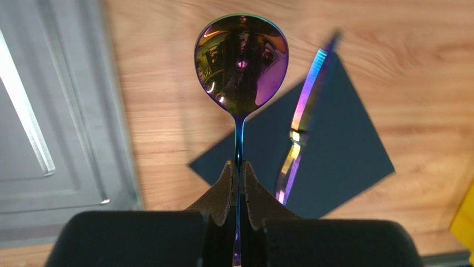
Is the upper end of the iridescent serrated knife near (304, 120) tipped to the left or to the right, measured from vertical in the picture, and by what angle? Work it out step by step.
Ends: upper (331, 29); lower (279, 202)
Result: 17° right
